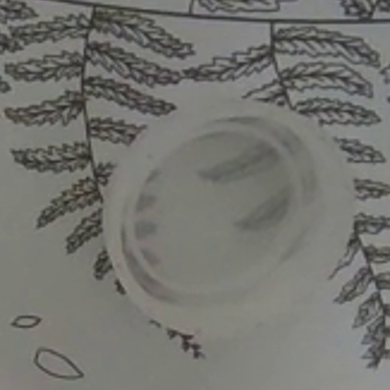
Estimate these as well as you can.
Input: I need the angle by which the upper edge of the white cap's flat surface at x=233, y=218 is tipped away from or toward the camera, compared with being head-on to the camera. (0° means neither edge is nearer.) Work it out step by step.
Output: Normal (right, down, forward): [0.26, 0.22, -0.94]
Result: toward the camera by 15 degrees
